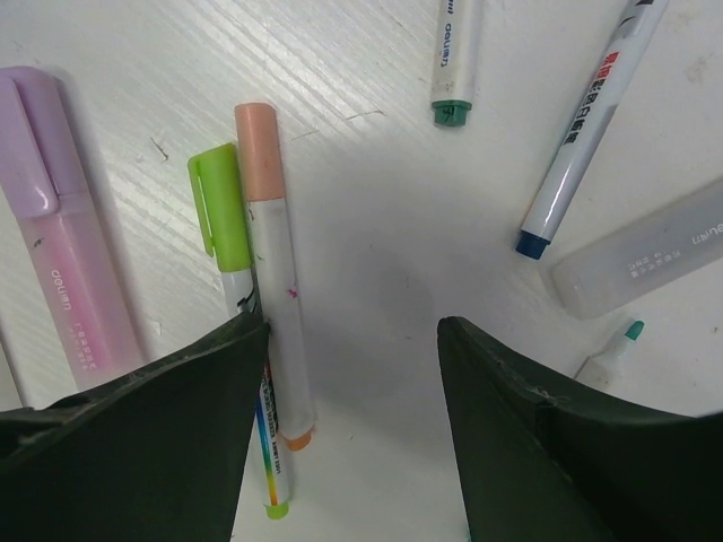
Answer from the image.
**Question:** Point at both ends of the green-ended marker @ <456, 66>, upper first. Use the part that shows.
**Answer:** <461, 0> and <451, 126>

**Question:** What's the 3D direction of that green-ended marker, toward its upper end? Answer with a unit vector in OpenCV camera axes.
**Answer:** (0.05, -0.98, -0.20)

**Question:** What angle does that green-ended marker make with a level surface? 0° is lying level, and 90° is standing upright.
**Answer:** 2 degrees

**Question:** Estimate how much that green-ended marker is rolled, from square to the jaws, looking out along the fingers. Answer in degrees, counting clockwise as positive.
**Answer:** 3

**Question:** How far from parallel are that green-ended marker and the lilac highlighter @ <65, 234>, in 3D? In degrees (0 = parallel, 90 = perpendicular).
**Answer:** 11 degrees

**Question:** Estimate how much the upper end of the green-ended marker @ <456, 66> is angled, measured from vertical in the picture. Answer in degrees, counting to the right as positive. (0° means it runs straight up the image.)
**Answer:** 4

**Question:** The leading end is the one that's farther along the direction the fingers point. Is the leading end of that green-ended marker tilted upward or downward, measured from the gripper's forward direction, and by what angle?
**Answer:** 51 degrees up

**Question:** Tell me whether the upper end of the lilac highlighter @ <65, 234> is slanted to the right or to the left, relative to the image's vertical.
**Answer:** left

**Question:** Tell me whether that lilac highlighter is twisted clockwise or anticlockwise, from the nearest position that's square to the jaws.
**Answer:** anticlockwise

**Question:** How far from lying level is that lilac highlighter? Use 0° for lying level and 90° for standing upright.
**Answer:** 3 degrees

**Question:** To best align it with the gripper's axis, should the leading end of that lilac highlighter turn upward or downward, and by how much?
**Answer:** turn it 56 degrees down

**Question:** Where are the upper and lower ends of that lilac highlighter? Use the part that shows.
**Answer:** <12, 67> and <110, 380>

